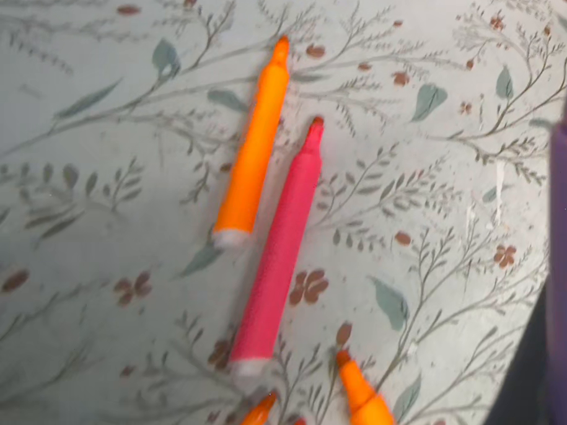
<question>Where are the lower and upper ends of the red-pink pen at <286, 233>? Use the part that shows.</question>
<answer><245, 376> and <319, 117></answer>
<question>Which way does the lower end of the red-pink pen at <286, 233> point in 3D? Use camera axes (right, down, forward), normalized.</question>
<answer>x=-0.17, y=0.94, z=-0.30</answer>
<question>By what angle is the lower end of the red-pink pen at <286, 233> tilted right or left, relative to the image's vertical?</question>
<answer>16 deg left</answer>
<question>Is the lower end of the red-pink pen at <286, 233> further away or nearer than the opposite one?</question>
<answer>nearer</answer>
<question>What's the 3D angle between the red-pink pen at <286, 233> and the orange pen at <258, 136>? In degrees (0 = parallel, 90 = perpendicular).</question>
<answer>4 deg</answer>
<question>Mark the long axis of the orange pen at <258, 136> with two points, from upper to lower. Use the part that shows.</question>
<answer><285, 37> and <228, 248></answer>
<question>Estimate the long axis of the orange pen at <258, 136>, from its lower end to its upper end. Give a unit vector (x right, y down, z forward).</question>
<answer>x=0.10, y=-0.95, z=0.31</answer>
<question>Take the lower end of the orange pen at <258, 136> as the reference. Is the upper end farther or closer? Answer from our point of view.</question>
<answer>farther</answer>
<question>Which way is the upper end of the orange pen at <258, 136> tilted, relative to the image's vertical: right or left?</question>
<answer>right</answer>
